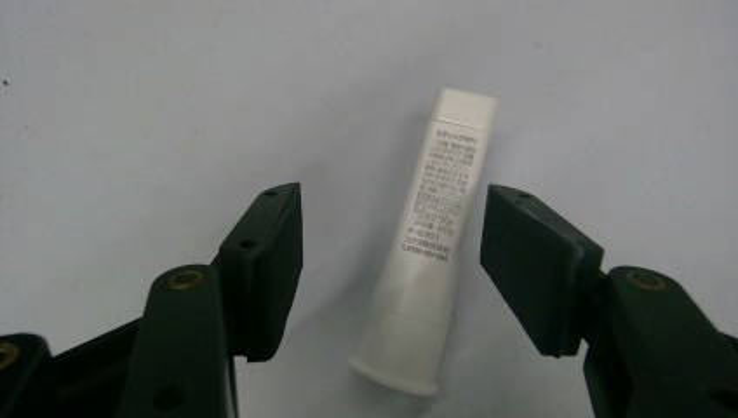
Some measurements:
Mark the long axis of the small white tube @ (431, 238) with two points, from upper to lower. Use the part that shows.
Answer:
(470, 93) and (390, 386)
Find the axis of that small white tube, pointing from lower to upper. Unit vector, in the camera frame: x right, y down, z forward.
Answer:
[0.29, -0.94, 0.18]
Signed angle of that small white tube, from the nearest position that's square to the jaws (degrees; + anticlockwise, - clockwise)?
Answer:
-19
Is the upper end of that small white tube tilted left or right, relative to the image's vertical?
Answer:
right
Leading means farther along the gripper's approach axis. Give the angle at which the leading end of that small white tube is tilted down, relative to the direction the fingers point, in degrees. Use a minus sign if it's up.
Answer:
-61
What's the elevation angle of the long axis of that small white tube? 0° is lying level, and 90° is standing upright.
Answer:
2 deg
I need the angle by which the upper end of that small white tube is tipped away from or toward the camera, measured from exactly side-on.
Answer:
away by 10 deg
